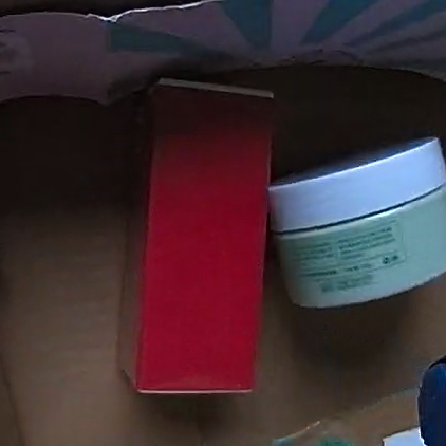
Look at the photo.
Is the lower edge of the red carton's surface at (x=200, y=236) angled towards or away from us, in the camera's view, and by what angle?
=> away by 1 degree
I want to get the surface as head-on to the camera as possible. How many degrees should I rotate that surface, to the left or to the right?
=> turn it left by 13 degrees
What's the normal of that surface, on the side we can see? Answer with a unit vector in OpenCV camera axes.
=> x=0.26, y=0.00, z=-0.96
